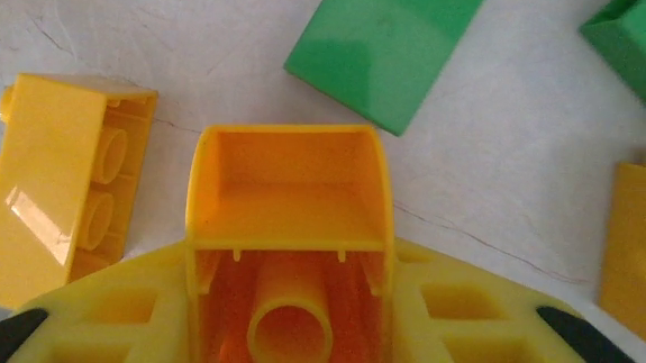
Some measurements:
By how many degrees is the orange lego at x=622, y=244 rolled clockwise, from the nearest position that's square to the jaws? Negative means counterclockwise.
9
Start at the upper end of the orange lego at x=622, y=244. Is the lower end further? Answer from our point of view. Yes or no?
yes
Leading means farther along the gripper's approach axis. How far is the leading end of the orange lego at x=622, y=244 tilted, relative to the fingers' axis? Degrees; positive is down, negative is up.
-64
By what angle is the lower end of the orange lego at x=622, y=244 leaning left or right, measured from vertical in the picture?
7 degrees left
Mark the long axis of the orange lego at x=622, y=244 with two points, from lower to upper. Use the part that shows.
x=611, y=328 and x=632, y=164
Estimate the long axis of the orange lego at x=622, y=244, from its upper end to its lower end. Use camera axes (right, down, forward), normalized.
x=-0.13, y=0.97, z=0.19
